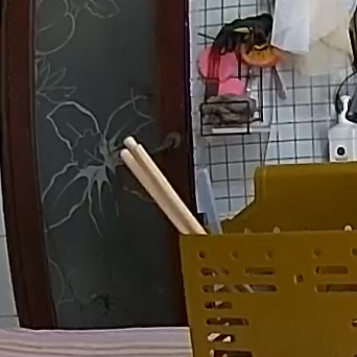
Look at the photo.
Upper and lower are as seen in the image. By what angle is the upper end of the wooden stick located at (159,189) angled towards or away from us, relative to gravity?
7 deg towards
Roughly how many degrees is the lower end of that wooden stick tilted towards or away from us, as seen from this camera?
9 deg away
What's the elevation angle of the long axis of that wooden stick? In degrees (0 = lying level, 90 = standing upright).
57 deg
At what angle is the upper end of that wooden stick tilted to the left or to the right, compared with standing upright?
33 deg left
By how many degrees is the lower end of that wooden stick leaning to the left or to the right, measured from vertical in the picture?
38 deg right
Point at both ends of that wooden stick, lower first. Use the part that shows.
(197,237) and (123,141)
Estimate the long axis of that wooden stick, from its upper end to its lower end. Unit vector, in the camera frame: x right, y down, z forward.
[0.61, 0.78, 0.16]
